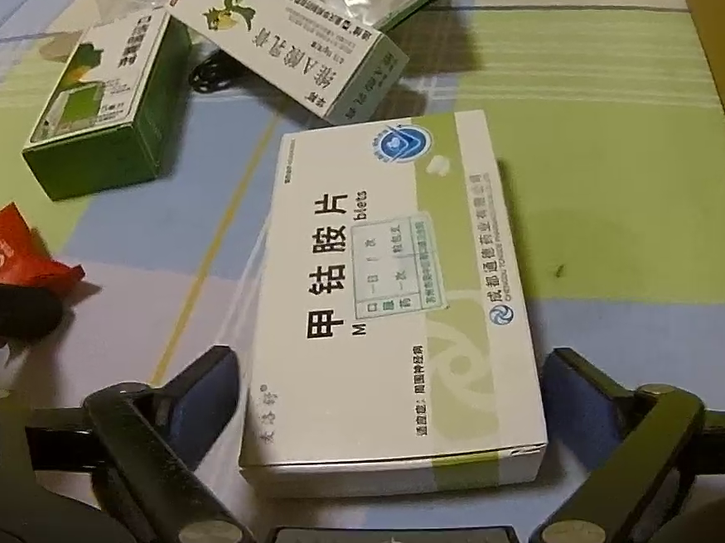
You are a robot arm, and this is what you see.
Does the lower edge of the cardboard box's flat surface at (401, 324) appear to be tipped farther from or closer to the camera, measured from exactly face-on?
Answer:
Closer.
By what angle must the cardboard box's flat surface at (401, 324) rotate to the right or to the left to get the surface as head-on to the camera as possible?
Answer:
Turn it right by 7 degrees.
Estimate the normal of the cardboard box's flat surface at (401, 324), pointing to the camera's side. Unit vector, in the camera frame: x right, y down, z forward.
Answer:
[-0.15, -0.60, -0.79]
